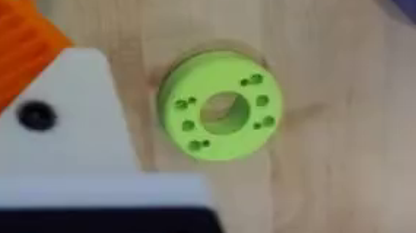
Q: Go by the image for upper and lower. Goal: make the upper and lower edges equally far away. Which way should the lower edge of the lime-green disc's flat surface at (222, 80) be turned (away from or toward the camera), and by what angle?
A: Turn it toward the camera by 29°
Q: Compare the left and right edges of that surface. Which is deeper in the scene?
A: The right edge
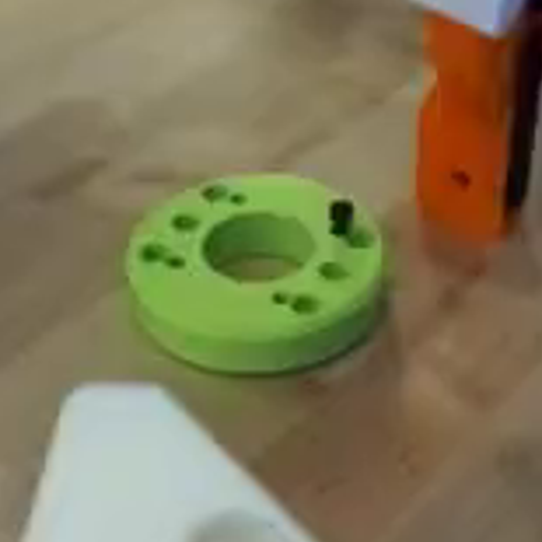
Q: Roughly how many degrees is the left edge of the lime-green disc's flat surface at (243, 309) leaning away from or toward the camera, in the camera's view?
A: Away from the camera by 4°
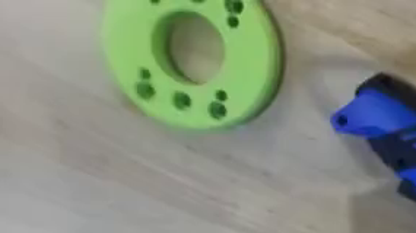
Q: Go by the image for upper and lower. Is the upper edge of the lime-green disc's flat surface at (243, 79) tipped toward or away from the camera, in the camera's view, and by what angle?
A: Toward the camera by 1°
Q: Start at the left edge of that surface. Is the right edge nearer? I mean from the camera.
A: Yes
